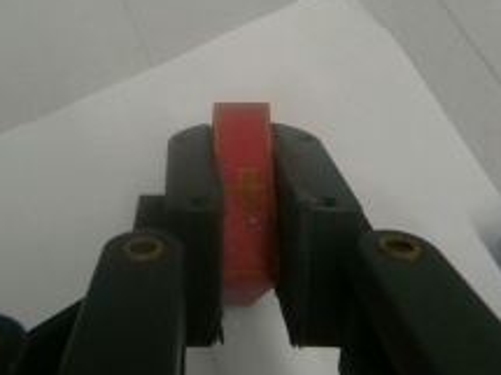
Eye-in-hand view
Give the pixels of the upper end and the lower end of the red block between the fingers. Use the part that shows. column 239, row 102 and column 254, row 303
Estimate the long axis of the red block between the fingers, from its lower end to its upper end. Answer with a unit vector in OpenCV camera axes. (-0.07, -0.92, 0.38)
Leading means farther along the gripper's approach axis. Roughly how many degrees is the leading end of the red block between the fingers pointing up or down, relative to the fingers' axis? Up by 44°
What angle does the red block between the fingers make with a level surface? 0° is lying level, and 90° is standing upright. 5°
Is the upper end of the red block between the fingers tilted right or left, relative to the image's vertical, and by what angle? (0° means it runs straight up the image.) Left by 4°
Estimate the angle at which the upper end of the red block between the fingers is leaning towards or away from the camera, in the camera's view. Away by 22°
